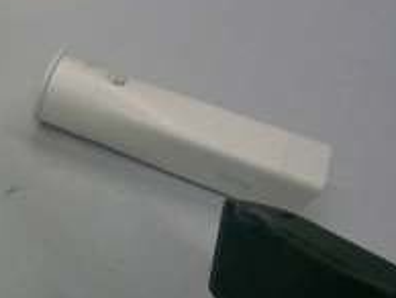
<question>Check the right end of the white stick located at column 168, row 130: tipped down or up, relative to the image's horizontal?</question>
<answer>Down</answer>
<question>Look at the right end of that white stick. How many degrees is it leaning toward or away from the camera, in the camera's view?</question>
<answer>6 degrees away</answer>
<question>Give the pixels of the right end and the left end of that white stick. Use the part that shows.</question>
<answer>column 325, row 187 and column 41, row 83</answer>
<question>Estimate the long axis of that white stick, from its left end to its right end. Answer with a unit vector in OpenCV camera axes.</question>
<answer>[0.91, 0.39, 0.15]</answer>
